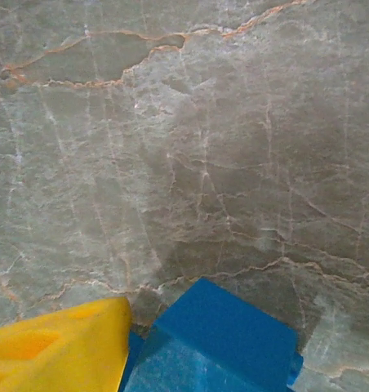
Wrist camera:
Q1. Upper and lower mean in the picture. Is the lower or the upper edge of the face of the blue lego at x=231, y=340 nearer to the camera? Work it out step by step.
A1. Normal (right, down, forward): x=0.36, y=-0.87, z=-0.34
Result: the lower edge

